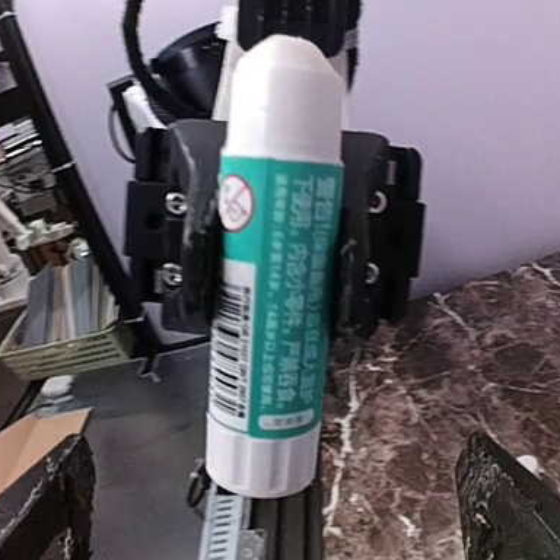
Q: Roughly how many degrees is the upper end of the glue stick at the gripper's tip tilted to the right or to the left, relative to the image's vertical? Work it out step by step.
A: Ends: upper column 291, row 36; lower column 260, row 498
Result: 4 degrees right
